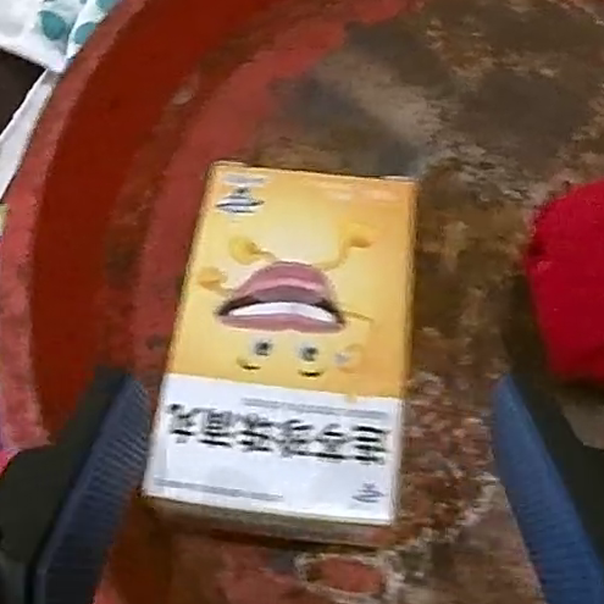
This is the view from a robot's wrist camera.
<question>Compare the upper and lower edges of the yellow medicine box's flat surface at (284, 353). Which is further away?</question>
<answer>upper</answer>
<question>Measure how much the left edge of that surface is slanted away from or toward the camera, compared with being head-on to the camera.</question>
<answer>away by 2 degrees</answer>
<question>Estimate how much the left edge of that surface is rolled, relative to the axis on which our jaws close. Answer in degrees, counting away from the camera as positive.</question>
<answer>0</answer>
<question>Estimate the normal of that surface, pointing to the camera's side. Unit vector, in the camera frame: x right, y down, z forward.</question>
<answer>(-0.01, -0.45, -0.89)</answer>
